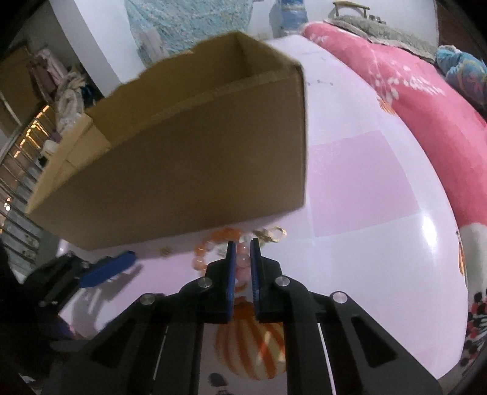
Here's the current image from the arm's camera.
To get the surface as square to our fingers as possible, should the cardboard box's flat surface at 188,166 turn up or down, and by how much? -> Turn it up by 44°
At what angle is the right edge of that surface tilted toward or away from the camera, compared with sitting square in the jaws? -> Away from the camera by 8°
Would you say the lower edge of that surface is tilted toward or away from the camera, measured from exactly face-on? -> Away from the camera
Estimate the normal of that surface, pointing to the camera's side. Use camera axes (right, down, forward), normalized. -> (0.14, 0.84, -0.52)
